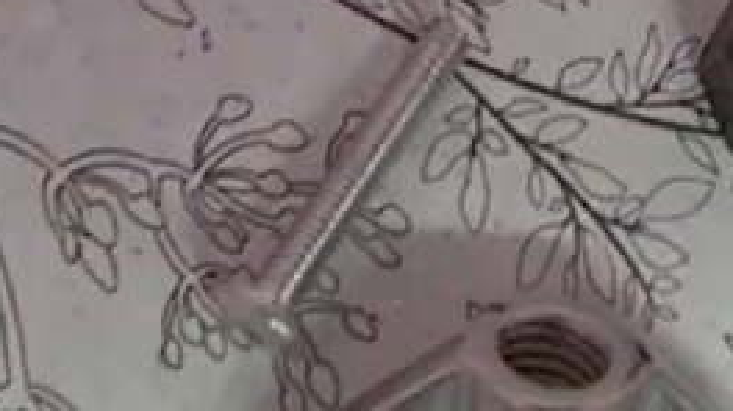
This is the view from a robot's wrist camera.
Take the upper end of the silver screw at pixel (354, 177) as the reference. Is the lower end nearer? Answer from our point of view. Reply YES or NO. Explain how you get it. Ends: lower (236, 348); upper (465, 17)
Axis, upper to lower (right, down, forward): x=-0.58, y=0.78, z=-0.25
Result: YES
